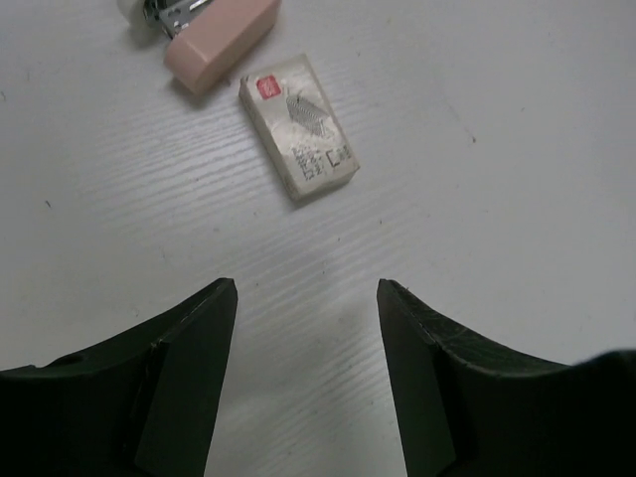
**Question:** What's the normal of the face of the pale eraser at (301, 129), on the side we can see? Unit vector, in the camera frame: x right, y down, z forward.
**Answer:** x=0.21, y=-0.07, z=-0.97

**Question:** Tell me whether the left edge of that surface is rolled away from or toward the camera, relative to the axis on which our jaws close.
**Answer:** Toward

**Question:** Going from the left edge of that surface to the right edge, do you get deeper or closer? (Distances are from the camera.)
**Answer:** Deeper

